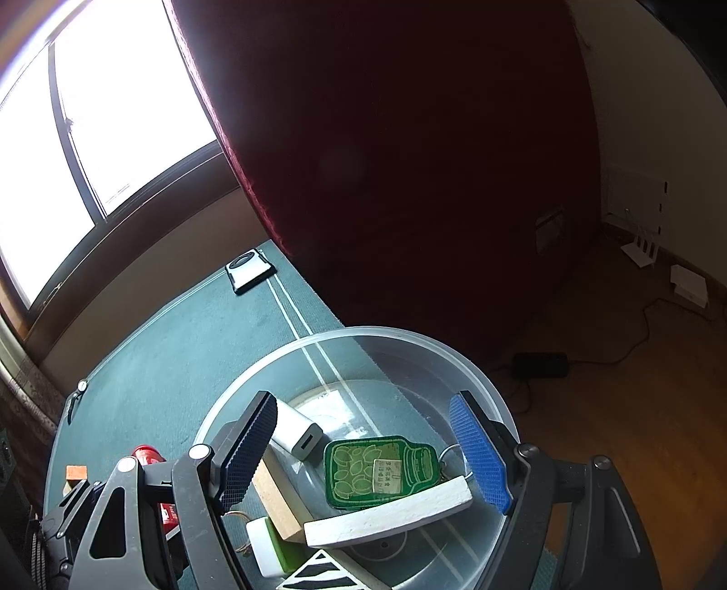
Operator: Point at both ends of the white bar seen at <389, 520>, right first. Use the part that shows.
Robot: <470, 490> and <305, 539>
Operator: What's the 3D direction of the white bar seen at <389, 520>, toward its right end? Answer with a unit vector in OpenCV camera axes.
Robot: [0.94, -0.35, 0.04]
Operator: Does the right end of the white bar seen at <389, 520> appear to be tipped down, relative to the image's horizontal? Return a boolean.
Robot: false
